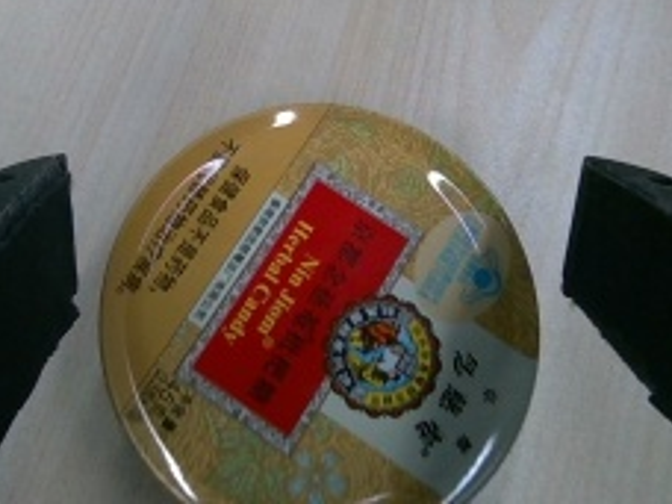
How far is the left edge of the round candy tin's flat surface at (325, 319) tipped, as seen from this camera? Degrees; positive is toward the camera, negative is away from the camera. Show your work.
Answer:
Normal (right, down, forward): (0.13, -0.10, -0.99)
Result: 7
